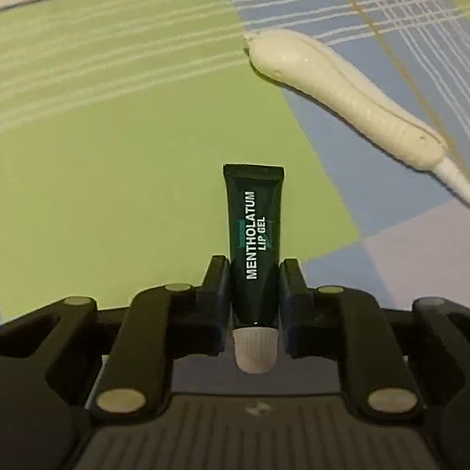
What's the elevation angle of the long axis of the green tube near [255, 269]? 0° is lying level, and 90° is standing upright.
16°
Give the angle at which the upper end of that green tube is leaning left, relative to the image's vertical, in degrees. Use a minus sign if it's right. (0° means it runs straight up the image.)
0
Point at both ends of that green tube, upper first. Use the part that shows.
[255, 164] and [255, 372]
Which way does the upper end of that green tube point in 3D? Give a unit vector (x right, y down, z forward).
[0.00, -1.00, 0.00]
